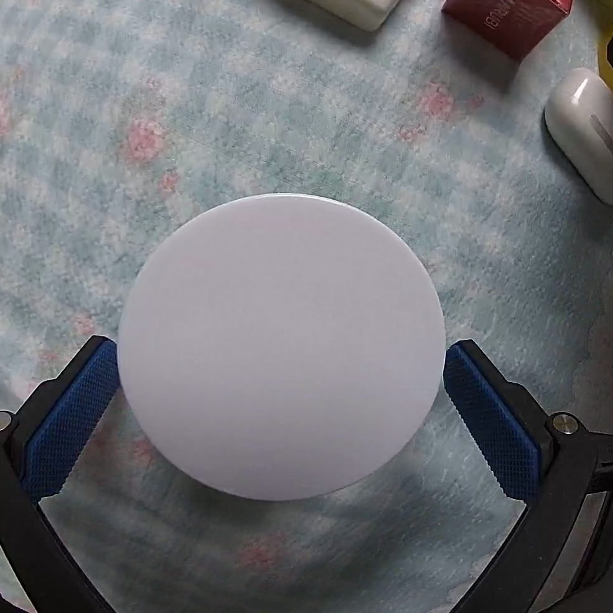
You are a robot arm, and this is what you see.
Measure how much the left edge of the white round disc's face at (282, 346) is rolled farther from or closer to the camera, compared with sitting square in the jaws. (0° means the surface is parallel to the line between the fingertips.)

Closer by 1°.

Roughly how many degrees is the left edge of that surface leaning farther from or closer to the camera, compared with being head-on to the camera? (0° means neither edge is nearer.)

Closer by 1°.

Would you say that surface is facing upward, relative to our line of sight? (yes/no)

No.

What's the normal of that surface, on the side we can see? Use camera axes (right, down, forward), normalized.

(0.09, 0.11, -0.99)

